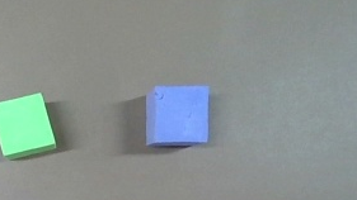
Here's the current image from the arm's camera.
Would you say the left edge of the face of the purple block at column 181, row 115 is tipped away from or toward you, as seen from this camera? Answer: Toward
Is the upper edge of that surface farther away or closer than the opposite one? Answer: Farther away
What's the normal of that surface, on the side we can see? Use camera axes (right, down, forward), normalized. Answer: (0.17, -0.17, -0.97)
